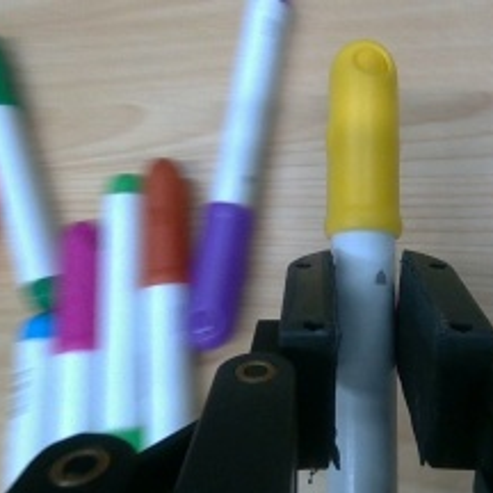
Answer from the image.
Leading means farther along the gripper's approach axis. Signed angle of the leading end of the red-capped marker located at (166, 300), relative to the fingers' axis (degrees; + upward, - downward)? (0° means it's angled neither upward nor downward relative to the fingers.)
59

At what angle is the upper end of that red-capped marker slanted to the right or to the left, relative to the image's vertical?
1 degree right

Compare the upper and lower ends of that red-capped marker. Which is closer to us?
lower

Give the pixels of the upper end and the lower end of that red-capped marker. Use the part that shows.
(168, 160) and (165, 444)

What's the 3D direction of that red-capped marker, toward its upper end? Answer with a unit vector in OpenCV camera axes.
x=-0.02, y=-0.96, z=0.28

